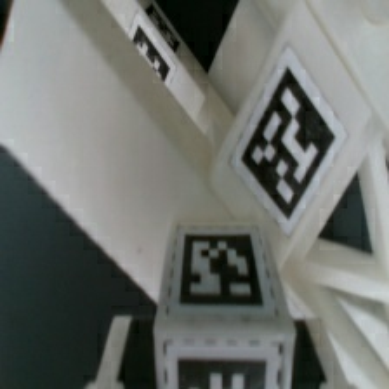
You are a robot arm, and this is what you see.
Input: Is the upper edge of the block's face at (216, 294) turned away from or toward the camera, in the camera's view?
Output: away from the camera
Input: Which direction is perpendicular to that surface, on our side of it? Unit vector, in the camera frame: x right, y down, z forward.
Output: x=-0.01, y=-0.89, z=-0.45
